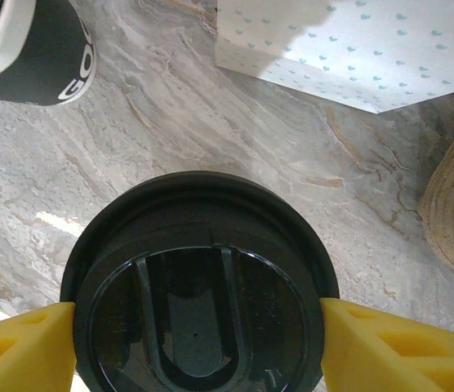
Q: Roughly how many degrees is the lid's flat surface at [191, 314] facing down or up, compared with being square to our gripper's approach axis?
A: 14° up
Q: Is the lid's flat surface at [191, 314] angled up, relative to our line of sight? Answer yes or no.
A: no
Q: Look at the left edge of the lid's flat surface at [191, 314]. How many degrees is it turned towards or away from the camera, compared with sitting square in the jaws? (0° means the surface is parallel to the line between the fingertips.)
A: 2° away from the camera
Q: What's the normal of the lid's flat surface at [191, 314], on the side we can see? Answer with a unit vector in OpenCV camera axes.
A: (0.07, 0.19, -0.98)
